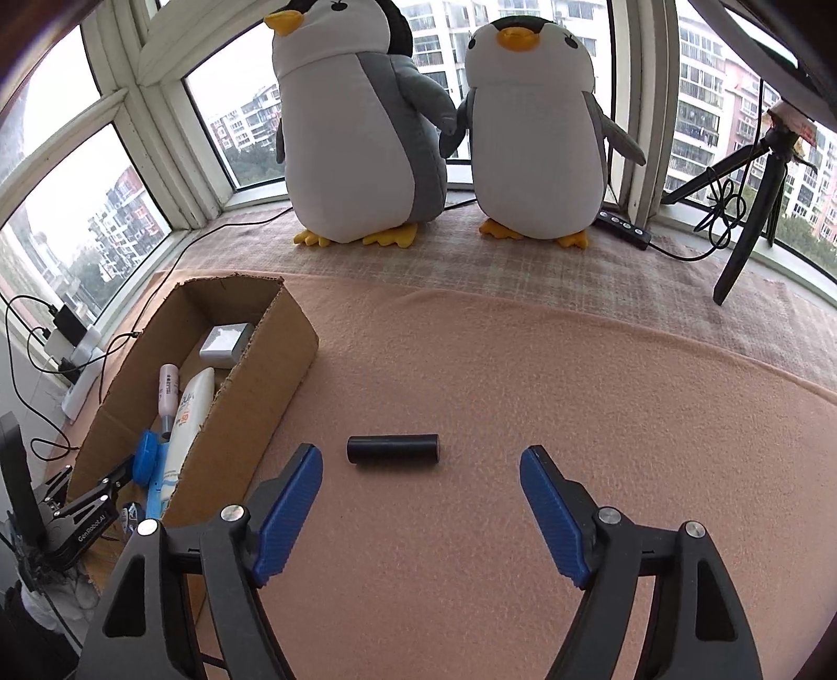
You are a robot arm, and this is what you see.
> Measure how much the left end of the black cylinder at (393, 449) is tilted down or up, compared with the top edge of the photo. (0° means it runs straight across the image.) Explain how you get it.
Ends: left (347, 451); right (439, 446)
Result: Down by 3 degrees
